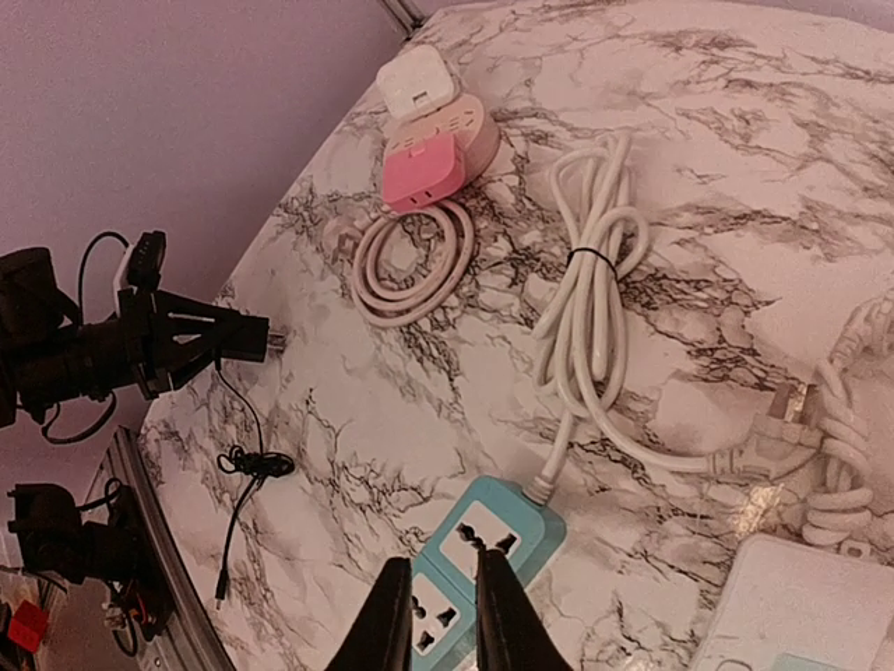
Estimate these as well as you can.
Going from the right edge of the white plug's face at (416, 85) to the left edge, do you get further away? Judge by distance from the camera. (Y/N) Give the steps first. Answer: Normal (right, down, forward): [-0.32, 0.51, -0.80]
Result: Y
